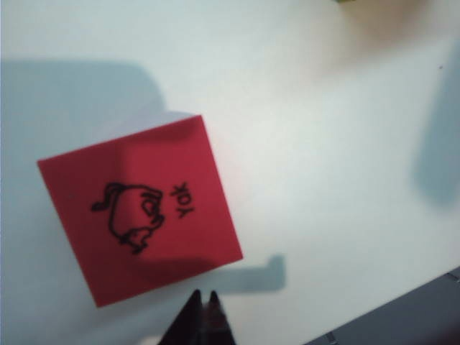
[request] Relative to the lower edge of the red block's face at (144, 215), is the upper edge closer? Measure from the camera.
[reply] Yes
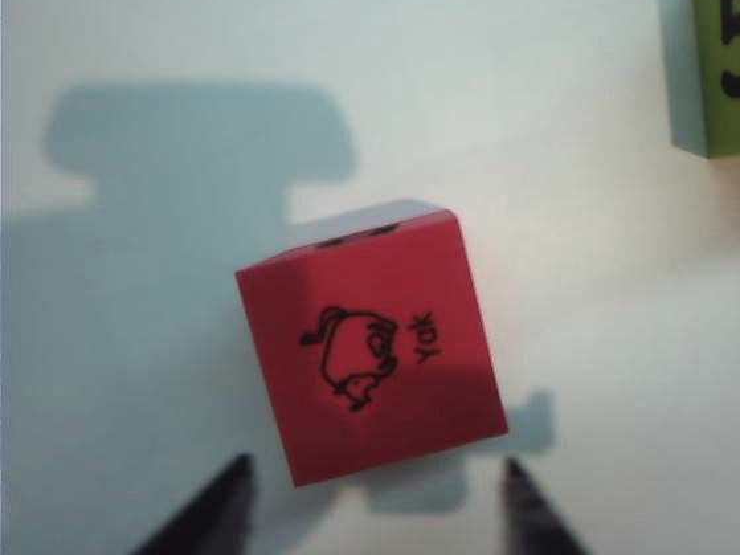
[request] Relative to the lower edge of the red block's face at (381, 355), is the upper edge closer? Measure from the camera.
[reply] Yes
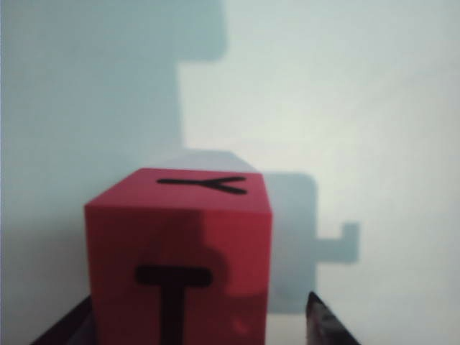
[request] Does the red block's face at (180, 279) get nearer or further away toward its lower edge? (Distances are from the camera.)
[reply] Further away
